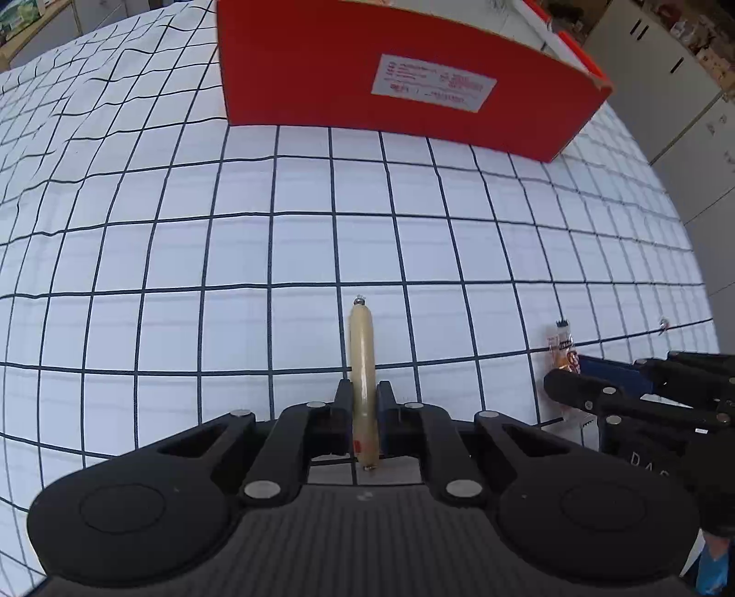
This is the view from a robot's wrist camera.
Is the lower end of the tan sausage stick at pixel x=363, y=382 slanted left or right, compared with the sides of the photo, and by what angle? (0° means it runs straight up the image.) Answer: right by 3 degrees
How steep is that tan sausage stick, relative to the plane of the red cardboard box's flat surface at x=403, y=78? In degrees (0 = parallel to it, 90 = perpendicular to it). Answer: 78 degrees
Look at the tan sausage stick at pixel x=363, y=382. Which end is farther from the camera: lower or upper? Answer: upper
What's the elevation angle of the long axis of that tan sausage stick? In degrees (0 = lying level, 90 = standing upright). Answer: 8 degrees
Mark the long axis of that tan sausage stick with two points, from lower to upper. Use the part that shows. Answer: x=368, y=469 and x=358, y=295
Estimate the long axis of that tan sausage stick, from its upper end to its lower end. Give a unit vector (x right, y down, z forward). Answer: [0.06, 0.88, -0.48]
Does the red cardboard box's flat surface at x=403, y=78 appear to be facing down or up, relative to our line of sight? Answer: down
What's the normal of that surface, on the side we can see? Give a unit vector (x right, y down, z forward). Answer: [0.04, 0.96, -0.28]
